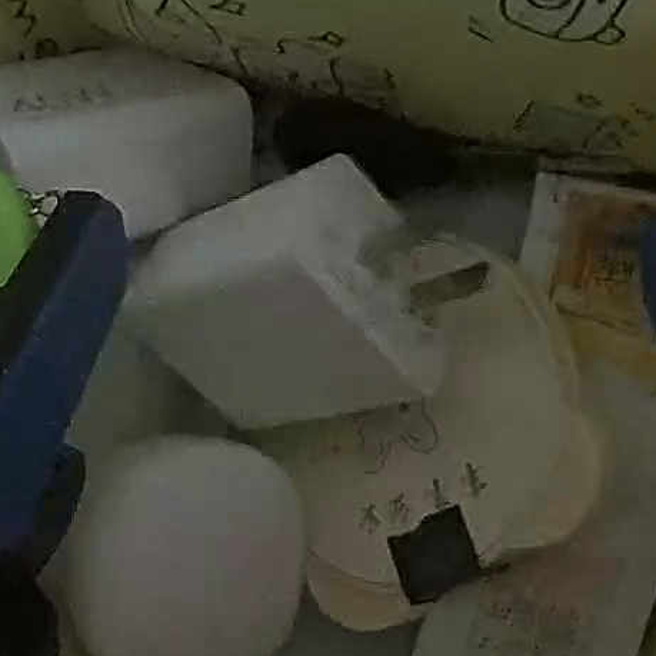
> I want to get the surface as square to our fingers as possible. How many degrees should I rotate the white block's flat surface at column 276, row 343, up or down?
turn it 6° up
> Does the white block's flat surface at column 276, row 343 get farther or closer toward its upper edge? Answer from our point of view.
closer
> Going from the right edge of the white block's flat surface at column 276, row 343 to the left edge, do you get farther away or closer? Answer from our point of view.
farther away
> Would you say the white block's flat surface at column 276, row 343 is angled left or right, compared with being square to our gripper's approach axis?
left
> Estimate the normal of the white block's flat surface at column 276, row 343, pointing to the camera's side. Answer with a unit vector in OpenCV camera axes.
x=-0.25, y=0.68, z=-0.69
